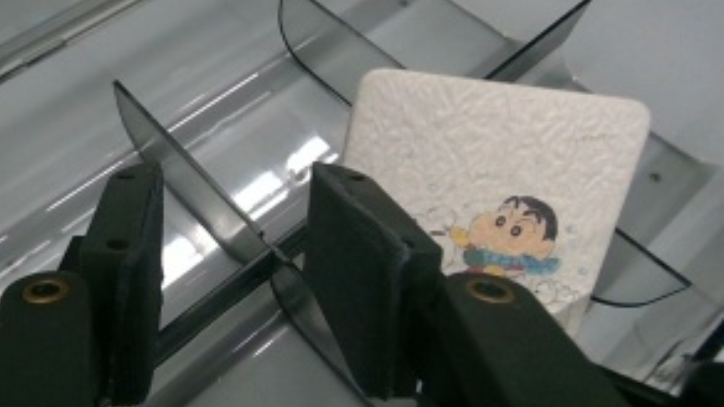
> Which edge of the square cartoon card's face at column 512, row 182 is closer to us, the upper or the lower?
upper
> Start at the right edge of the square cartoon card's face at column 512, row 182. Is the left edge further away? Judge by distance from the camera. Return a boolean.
false
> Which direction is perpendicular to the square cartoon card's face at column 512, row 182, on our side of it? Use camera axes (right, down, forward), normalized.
(0.22, 0.24, -0.95)
